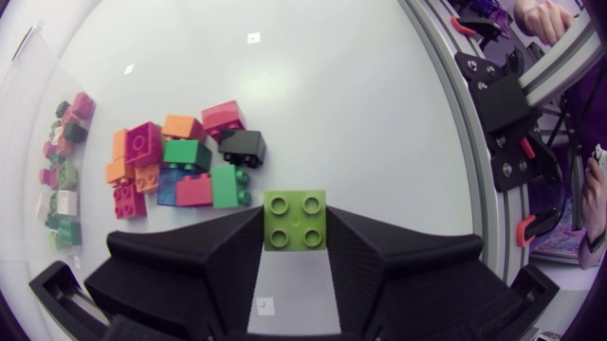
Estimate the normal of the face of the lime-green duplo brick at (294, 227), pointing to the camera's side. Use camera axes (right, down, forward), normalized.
(0.03, -0.14, -0.99)
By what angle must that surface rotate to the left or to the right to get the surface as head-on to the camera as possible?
0 deg
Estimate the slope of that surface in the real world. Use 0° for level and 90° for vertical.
4 deg
